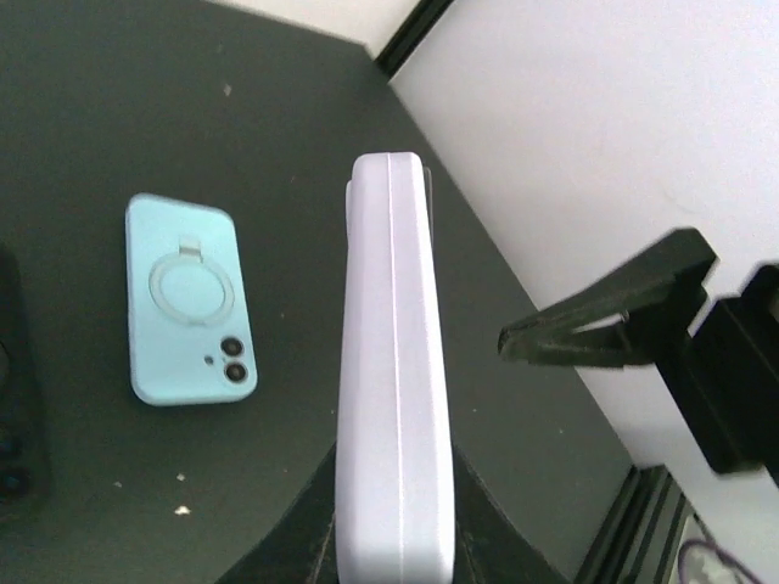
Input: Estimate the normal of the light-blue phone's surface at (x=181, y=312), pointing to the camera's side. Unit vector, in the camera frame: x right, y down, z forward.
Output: [0.62, -0.48, -0.62]
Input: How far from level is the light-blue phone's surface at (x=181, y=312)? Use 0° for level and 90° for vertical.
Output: 1°
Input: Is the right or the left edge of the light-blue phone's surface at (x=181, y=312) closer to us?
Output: the left edge
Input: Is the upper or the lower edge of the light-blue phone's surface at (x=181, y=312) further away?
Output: the upper edge
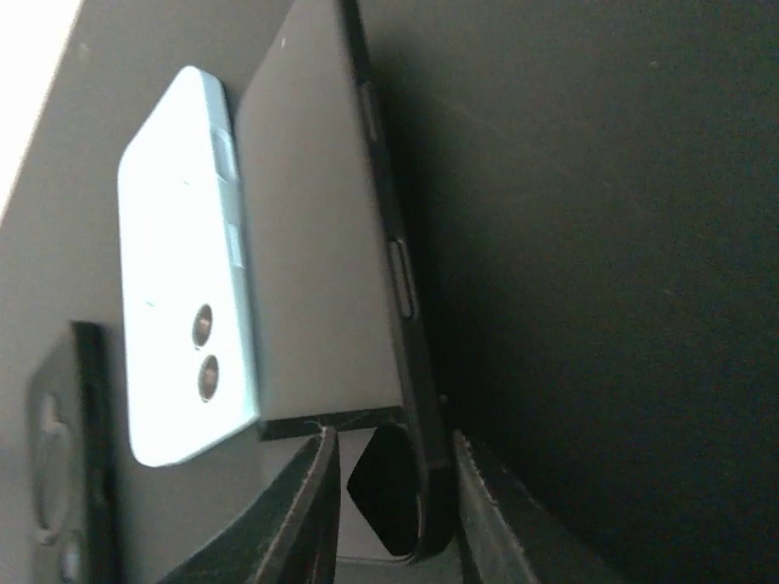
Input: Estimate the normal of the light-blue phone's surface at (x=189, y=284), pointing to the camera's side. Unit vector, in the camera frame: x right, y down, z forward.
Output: [-0.64, -0.14, -0.75]
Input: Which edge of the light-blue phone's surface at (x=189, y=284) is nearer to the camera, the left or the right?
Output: the right edge
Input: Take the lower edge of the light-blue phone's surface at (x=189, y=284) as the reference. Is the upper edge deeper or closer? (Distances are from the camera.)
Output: deeper
